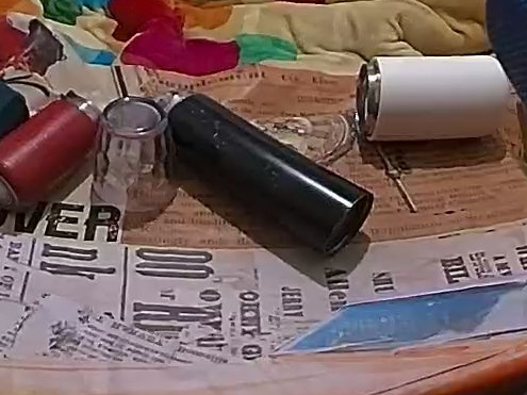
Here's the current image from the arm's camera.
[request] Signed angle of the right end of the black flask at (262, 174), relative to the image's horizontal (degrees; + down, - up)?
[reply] 35
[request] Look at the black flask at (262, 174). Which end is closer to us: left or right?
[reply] the right end
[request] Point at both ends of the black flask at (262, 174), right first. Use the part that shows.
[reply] (357, 236) and (169, 107)
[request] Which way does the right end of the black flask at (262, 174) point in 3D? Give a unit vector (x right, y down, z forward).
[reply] x=0.74, y=0.57, z=-0.37
